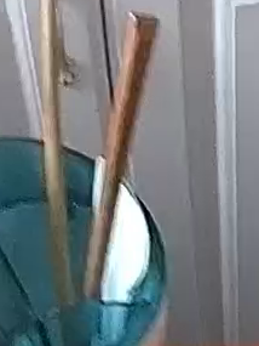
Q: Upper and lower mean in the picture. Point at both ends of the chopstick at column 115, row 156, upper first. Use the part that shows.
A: column 146, row 15 and column 89, row 298
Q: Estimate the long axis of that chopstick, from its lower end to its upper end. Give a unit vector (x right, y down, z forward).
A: (0.18, -0.90, -0.40)
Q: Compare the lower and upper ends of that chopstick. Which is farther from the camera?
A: the lower end
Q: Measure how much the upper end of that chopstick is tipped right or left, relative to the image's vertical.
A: right by 11 deg
